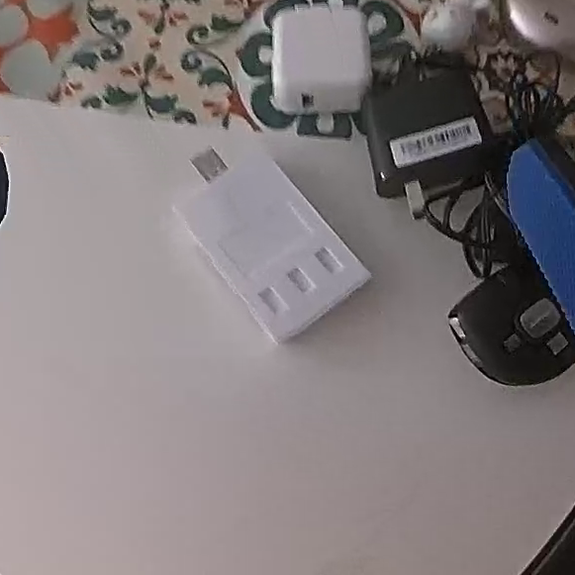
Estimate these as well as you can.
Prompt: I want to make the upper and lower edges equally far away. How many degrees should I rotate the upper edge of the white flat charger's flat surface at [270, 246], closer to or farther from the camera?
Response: turn it closer to the camera by 13°

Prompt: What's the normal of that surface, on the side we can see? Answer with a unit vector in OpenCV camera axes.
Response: x=-0.01, y=-0.16, z=-0.99

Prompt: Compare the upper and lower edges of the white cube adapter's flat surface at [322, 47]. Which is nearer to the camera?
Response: lower

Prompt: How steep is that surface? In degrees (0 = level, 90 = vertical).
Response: 4°

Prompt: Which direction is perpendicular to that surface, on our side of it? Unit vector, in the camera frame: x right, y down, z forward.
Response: x=-0.07, y=-0.18, z=-0.98

